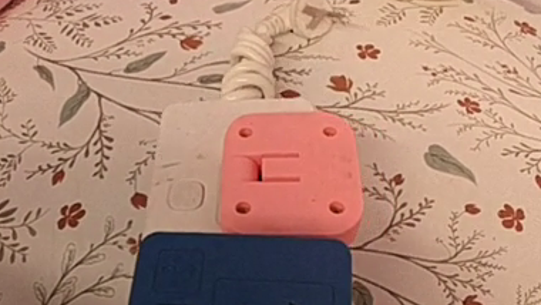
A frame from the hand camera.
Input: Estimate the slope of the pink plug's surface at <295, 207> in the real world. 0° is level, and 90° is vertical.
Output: 1 deg
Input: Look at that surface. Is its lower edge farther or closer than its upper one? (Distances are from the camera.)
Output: closer
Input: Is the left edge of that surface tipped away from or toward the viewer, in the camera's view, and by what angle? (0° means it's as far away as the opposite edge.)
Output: 3 deg toward
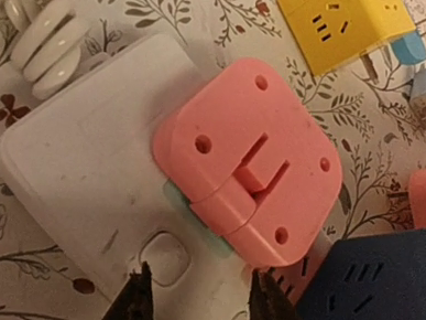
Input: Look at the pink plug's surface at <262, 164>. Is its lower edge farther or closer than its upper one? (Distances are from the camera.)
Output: closer
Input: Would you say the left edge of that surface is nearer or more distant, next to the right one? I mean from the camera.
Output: nearer
